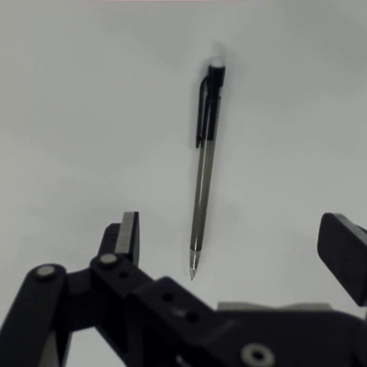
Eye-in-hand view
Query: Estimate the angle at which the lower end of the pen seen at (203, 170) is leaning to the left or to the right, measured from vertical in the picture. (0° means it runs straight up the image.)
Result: Left by 5 degrees
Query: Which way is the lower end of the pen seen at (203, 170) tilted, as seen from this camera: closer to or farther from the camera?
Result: Farther
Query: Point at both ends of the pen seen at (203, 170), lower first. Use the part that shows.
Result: (193, 279) and (214, 57)
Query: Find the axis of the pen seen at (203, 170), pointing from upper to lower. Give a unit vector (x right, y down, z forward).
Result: x=-0.05, y=0.86, z=0.51
